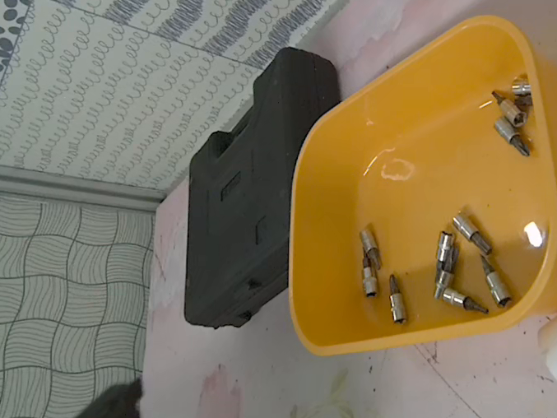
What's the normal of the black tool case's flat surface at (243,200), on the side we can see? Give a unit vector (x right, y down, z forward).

(-0.87, -0.15, -0.47)

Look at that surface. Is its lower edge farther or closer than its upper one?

closer

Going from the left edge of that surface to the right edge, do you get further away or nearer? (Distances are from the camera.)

nearer

